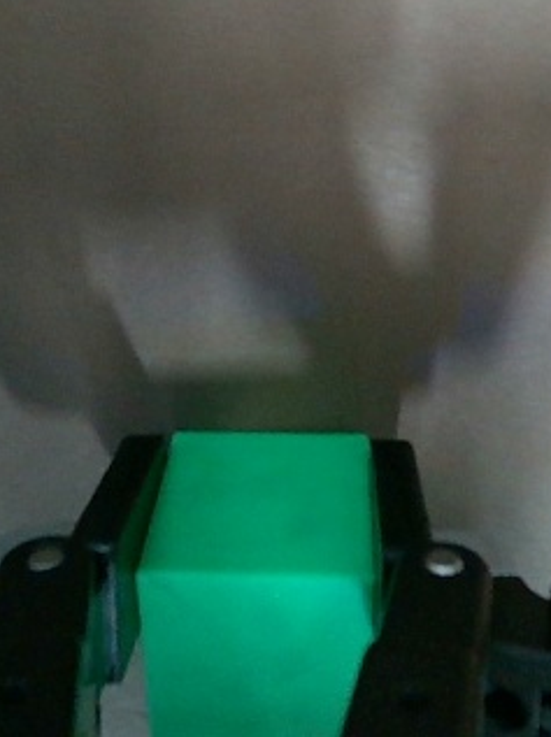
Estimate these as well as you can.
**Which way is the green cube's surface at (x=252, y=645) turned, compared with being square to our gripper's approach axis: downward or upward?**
downward

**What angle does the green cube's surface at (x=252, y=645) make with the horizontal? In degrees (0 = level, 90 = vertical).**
9 degrees

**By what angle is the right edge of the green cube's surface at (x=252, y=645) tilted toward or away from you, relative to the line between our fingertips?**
1 degree toward me

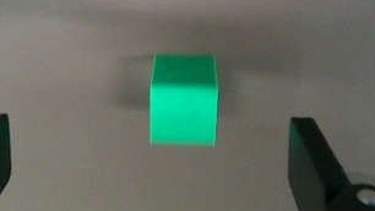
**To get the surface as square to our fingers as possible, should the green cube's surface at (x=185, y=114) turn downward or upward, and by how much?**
turn it 3 degrees upward

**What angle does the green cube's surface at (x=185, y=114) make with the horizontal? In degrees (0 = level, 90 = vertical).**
8 degrees

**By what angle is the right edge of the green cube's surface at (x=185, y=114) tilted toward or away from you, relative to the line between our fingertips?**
1 degree toward me

